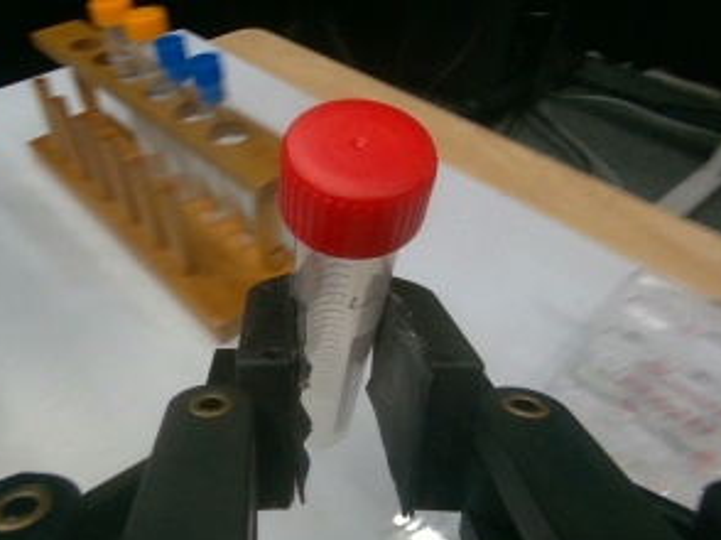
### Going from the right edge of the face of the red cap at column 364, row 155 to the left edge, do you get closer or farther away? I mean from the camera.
closer

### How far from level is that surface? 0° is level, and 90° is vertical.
13 degrees

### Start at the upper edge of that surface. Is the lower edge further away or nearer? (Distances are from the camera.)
nearer

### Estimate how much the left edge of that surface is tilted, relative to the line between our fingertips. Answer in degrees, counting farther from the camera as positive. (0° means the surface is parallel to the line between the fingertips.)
-1

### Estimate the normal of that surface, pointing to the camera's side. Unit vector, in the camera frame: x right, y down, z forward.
x=0.14, y=-0.55, z=-0.82

